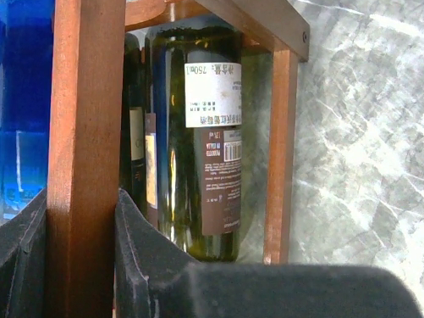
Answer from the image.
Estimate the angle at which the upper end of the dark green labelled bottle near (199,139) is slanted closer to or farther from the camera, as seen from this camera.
3° closer
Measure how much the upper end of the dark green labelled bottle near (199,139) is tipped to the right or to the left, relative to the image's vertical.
3° left
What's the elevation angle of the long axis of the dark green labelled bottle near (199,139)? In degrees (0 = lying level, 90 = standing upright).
7°
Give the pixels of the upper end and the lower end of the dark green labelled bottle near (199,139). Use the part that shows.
(193,16) and (204,261)
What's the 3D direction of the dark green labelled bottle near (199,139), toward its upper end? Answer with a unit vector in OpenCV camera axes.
(-0.04, -0.99, -0.11)
